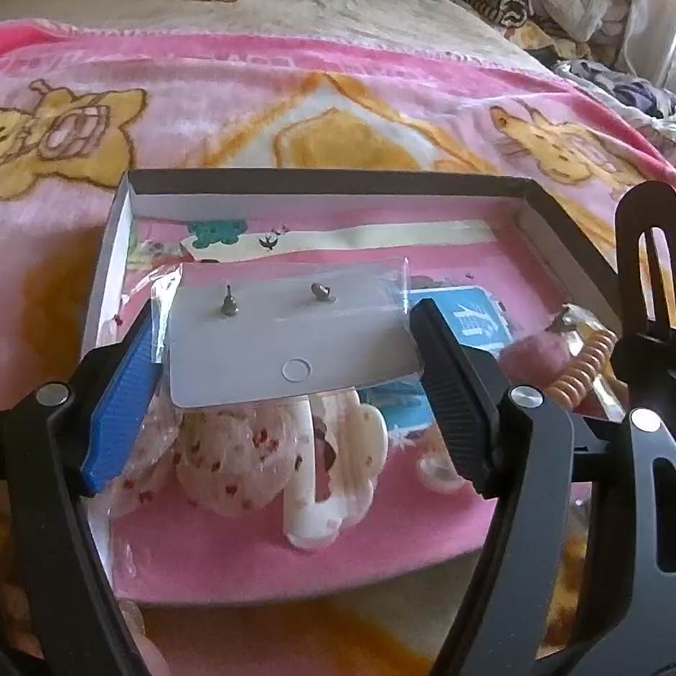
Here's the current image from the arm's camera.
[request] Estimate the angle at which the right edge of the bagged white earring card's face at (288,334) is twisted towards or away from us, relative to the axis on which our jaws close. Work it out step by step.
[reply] Normal (right, down, forward): x=0.08, y=-0.55, z=-0.83
Line between the fingertips: x=0.99, y=-0.02, z=0.13
Result: 1° towards
